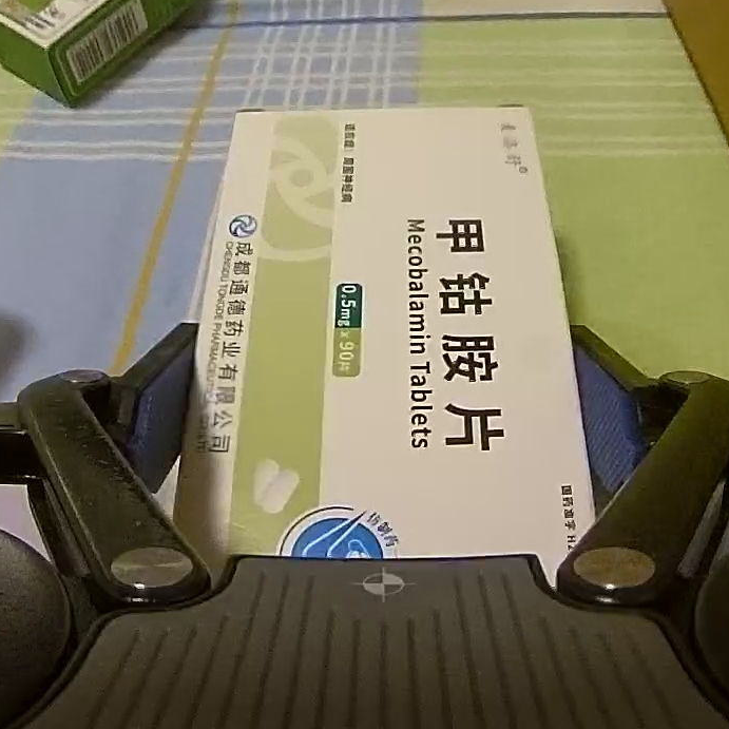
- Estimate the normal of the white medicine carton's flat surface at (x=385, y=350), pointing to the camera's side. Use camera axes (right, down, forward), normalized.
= (-0.05, -0.49, -0.87)
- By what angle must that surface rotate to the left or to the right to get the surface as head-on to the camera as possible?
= turn it right by 2 degrees
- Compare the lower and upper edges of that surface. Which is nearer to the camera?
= lower
